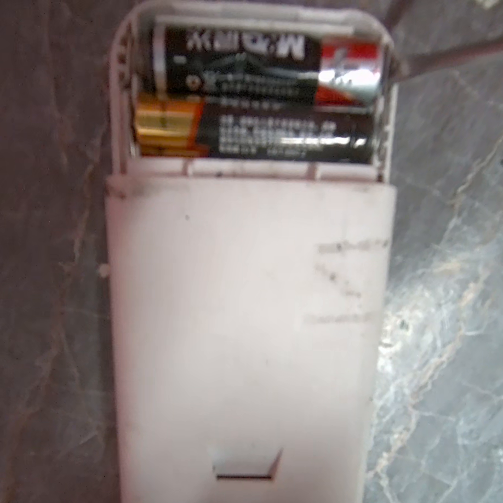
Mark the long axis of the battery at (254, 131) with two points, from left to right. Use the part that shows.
(134, 119) and (375, 142)
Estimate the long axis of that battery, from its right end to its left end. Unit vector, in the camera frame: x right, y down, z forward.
x=-0.99, y=-0.07, z=-0.07
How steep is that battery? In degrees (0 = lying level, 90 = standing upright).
2 deg
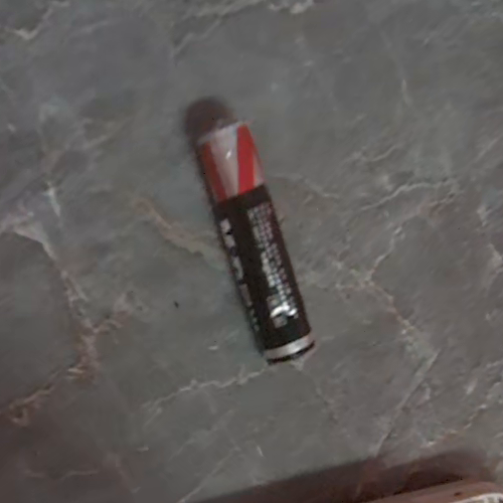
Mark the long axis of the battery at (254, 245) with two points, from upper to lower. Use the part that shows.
(217, 125) and (290, 358)
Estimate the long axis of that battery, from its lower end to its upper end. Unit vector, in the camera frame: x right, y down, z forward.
x=-0.34, y=-0.94, z=-0.07
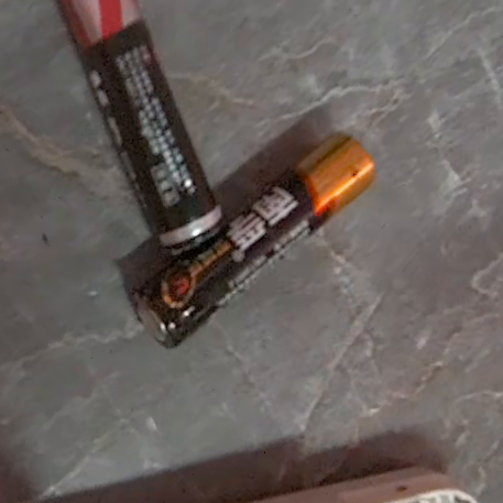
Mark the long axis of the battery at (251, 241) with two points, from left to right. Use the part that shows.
(148, 327) and (363, 147)
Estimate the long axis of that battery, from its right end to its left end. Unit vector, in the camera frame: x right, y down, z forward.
x=-0.71, y=0.57, z=-0.41
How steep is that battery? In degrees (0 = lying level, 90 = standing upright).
1 deg
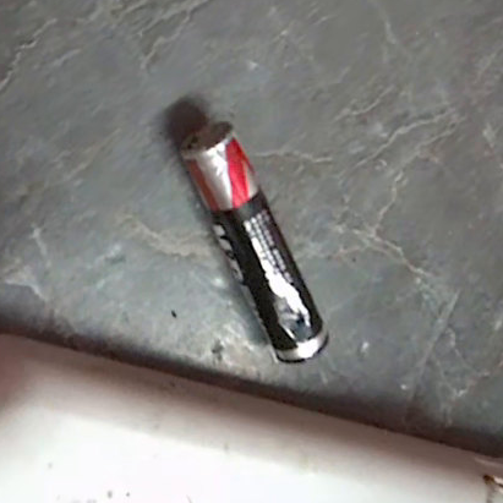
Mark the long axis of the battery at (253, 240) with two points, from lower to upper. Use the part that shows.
(308, 358) and (201, 129)
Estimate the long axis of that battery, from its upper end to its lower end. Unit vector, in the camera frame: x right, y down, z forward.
x=0.38, y=0.81, z=0.44
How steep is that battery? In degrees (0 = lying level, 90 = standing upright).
0 deg
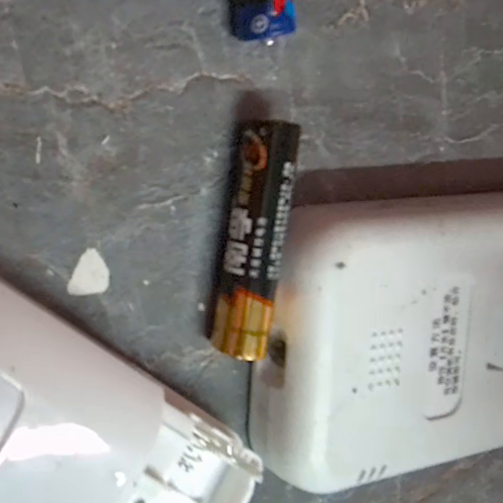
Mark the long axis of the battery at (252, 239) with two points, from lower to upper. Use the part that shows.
(233, 358) and (272, 120)
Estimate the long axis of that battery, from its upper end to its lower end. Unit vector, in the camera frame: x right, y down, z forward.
x=-0.17, y=0.98, z=0.14
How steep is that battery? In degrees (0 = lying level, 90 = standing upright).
2 deg
